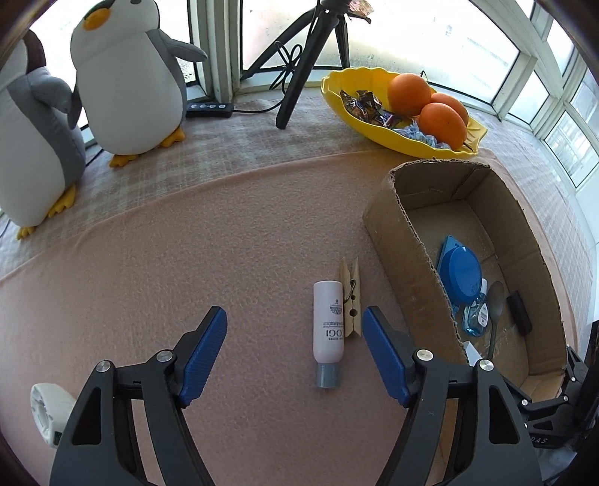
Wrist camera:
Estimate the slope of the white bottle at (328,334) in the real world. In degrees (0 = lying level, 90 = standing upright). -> 8°
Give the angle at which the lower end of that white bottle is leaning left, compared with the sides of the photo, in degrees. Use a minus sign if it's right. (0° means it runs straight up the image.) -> 2
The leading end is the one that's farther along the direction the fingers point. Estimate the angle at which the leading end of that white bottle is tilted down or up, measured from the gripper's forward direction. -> Up by 56°
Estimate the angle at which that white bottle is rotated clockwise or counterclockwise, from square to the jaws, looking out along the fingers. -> Clockwise by 3°
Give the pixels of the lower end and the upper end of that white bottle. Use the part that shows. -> (325,388) and (329,280)
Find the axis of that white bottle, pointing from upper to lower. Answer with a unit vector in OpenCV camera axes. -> [-0.04, 0.94, -0.34]
